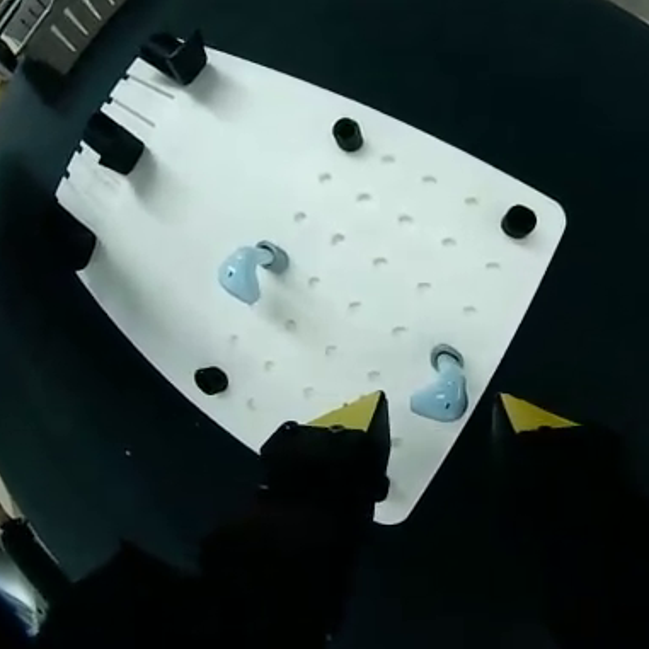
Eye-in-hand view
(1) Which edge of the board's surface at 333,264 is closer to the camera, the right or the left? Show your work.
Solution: Normal (right, down, forward): x=-0.27, y=0.01, z=-0.96
Result: right
